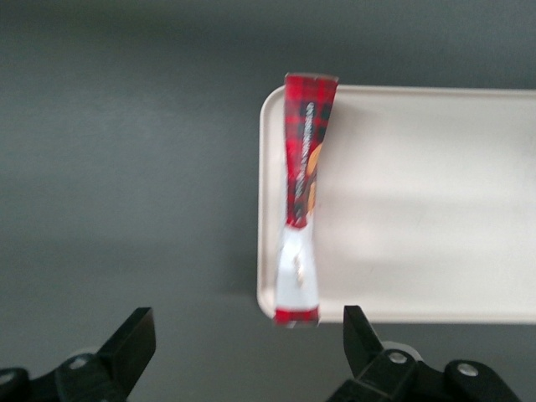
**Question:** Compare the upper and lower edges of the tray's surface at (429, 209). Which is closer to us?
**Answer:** the upper edge

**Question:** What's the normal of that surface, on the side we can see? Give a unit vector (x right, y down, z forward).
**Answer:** [0.01, 0.15, -0.99]

